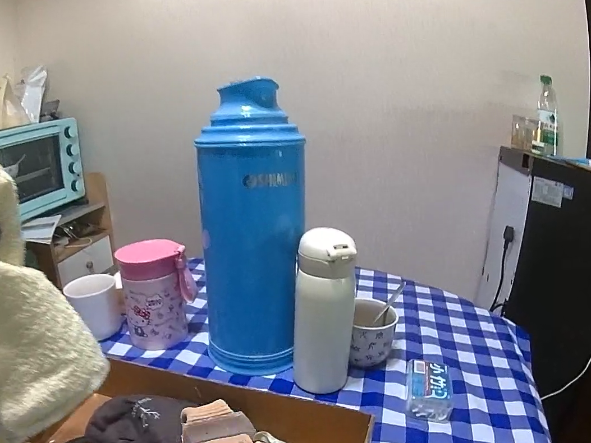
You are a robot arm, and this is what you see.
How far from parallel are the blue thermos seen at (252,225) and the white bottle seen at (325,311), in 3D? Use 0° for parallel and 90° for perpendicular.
3°
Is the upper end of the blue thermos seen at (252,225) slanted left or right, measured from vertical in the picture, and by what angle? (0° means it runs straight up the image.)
0°
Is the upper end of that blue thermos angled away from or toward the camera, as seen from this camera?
toward
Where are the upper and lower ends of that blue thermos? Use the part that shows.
(252,77) and (250,375)
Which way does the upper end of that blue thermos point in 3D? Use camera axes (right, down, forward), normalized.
x=0.05, y=-0.97, z=-0.22
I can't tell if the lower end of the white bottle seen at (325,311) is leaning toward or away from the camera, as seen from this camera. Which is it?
away
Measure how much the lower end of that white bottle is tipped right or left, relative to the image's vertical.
left by 4°
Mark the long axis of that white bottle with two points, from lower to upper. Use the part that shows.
(318,394) and (329,228)
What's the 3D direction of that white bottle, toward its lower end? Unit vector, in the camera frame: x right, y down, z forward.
x=-0.01, y=0.97, z=0.25
